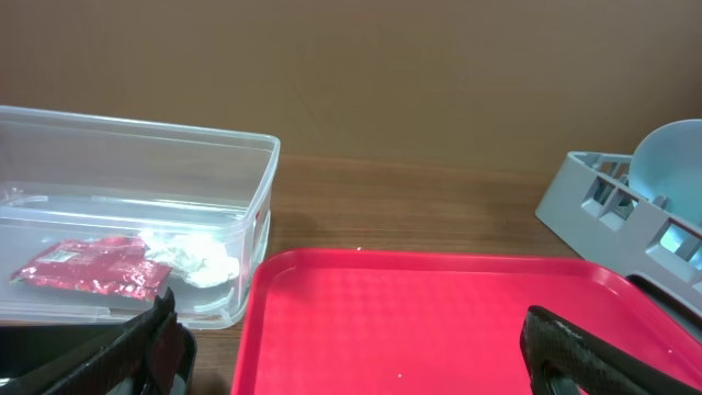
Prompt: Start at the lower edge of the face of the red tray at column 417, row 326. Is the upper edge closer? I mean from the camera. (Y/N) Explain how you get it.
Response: Normal (right, down, forward): [0.13, -0.86, -0.50]
Result: N

